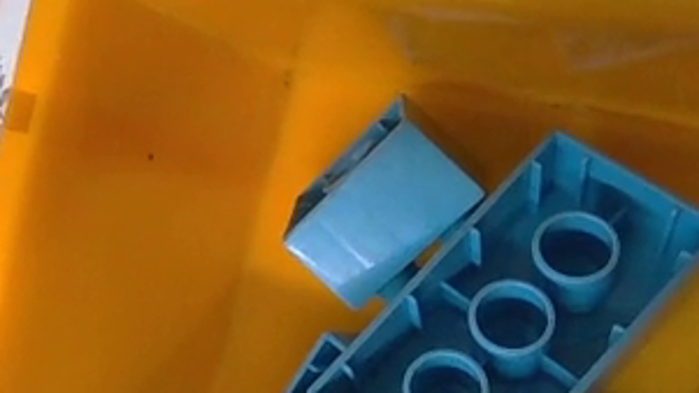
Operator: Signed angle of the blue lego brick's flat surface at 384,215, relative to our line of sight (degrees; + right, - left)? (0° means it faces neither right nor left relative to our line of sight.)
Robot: -7
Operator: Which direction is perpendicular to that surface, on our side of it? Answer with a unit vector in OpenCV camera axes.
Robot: [-0.15, 0.13, -0.98]
